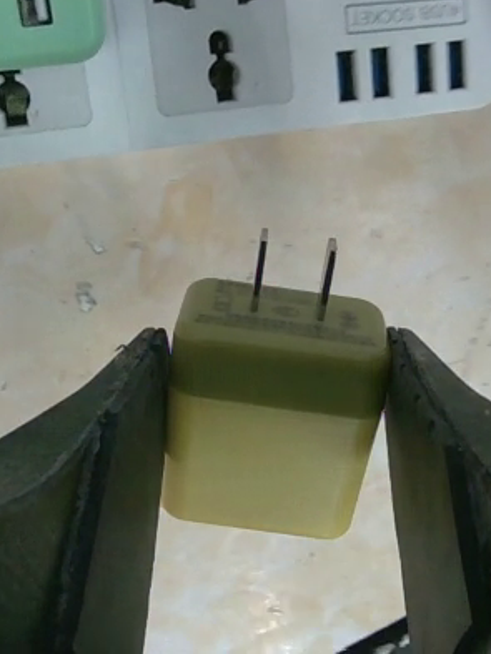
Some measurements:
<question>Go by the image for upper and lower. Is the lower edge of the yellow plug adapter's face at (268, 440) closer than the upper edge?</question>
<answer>No.</answer>
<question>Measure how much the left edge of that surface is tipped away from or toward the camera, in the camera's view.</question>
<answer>Away by 2 deg.</answer>
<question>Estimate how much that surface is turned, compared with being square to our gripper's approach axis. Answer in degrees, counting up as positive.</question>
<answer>28</answer>
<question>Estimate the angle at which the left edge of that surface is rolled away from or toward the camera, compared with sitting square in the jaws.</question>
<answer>Away by 1 deg.</answer>
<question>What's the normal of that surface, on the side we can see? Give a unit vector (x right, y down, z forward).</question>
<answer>(-0.06, 0.46, -0.88)</answer>
